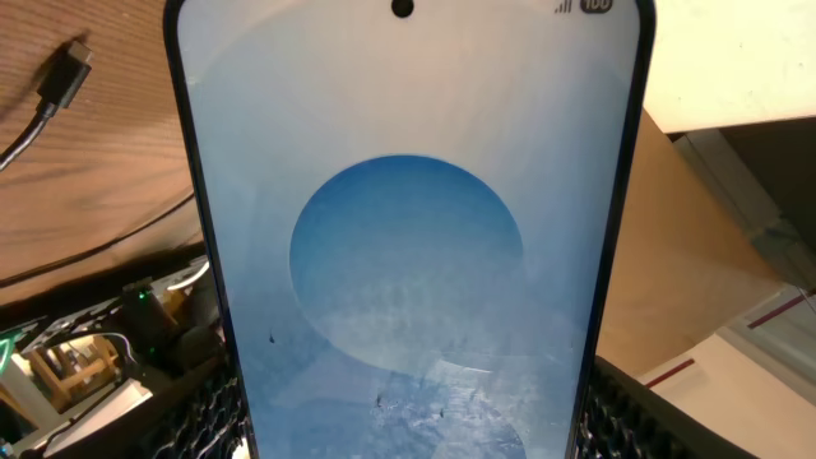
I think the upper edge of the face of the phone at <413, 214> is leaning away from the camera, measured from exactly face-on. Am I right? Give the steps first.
Normal (right, down, forward): (-0.04, 0.35, -0.94)
Result: no
